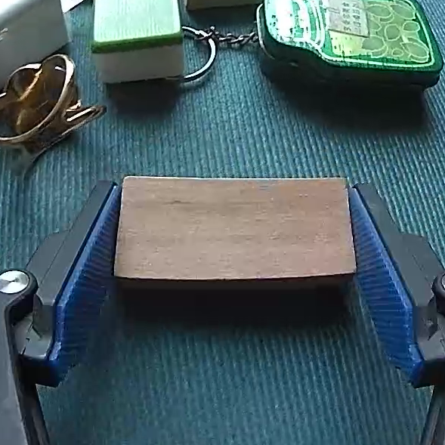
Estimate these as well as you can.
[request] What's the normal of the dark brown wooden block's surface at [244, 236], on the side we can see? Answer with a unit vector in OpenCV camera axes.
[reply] (0.04, -0.34, -0.94)
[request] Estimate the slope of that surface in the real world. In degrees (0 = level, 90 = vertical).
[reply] 4°
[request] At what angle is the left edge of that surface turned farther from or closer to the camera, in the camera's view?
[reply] 5° closer
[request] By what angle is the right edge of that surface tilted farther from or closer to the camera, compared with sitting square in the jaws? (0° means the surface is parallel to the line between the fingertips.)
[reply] 3° farther
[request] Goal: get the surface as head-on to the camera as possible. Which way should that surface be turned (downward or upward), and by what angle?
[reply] turn it 18° down
